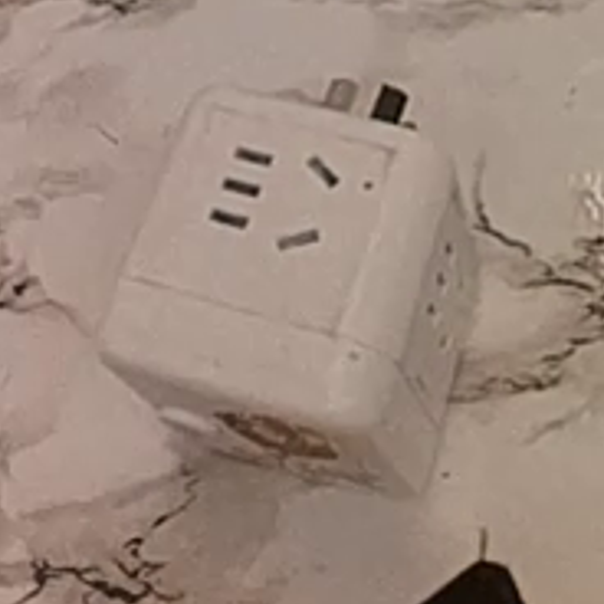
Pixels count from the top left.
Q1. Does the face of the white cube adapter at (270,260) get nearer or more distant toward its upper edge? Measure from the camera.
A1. more distant

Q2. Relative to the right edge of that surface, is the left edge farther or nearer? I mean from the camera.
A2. farther

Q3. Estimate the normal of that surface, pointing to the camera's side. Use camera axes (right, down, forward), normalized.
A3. [-0.27, -0.35, -0.90]

